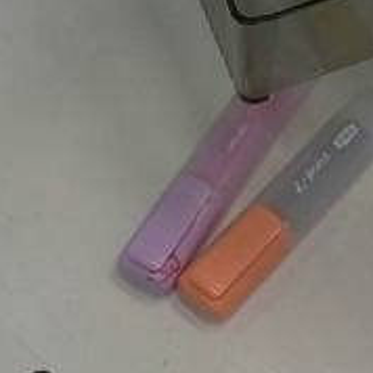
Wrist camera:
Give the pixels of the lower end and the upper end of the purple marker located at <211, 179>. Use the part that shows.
<133, 283> and <289, 75>

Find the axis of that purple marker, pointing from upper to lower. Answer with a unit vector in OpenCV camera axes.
(-0.55, 0.72, -0.41)

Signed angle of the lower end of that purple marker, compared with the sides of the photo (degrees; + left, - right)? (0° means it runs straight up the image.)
37

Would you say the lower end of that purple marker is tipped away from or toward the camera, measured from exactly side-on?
Toward

